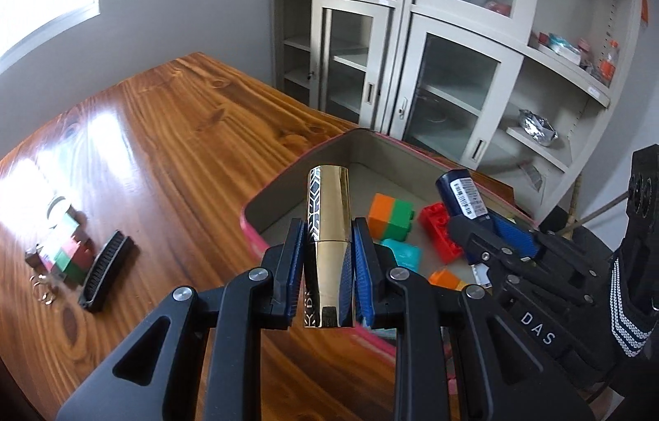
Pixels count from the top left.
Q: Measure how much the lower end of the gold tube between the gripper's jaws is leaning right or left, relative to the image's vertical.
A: 0°
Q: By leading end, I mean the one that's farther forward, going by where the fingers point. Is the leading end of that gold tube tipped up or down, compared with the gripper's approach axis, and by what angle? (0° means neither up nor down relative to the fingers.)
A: Up by 38°
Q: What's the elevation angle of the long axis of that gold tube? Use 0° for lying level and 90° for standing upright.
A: 12°
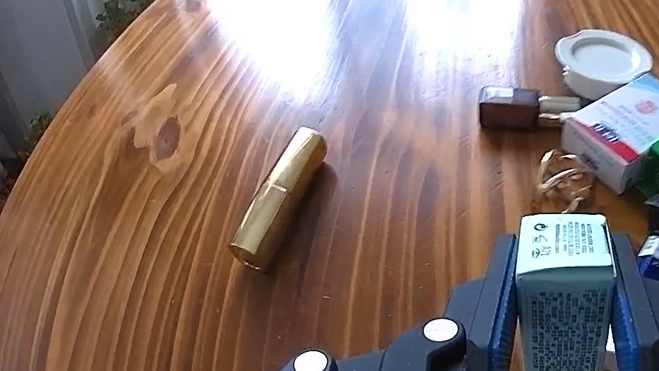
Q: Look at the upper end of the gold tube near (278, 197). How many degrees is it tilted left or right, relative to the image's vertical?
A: Right by 29°
